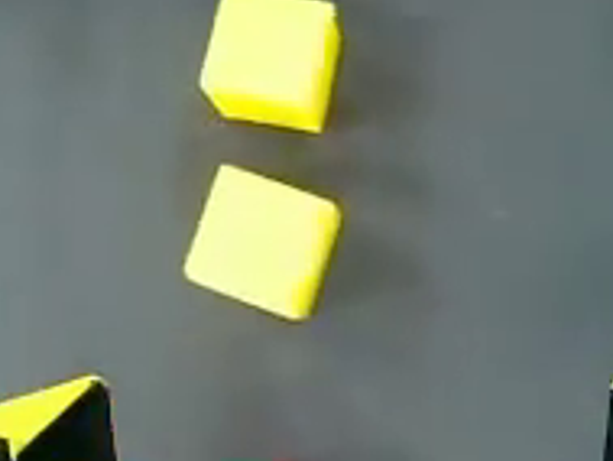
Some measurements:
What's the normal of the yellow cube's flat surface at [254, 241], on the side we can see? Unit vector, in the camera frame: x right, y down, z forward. x=-0.12, y=-0.10, z=-0.99
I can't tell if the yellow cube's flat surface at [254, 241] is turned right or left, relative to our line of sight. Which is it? left
